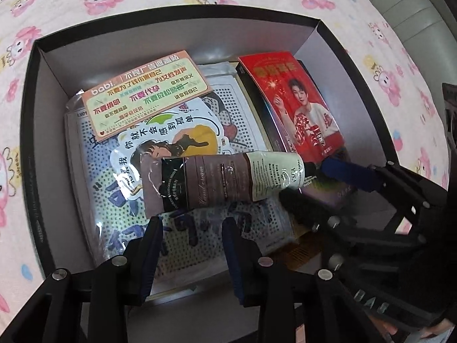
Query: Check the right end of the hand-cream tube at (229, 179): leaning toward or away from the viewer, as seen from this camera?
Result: away from the viewer
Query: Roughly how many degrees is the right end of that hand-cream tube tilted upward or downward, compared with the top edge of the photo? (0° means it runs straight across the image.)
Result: upward by 8 deg
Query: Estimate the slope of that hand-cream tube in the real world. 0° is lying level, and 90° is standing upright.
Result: 7 deg
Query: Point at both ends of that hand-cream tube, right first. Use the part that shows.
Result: (314, 167) and (142, 190)
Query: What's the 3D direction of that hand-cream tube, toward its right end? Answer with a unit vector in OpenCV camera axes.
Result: (0.97, -0.12, 0.23)
